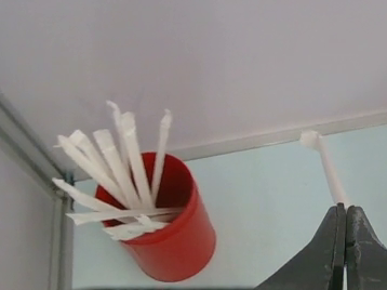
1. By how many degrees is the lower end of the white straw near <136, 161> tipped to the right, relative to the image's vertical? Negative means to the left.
13
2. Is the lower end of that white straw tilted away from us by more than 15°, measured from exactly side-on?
Yes
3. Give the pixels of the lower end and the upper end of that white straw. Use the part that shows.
<147, 209> and <125, 113>
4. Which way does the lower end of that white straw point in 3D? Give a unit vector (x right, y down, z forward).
x=0.12, y=0.89, z=0.45
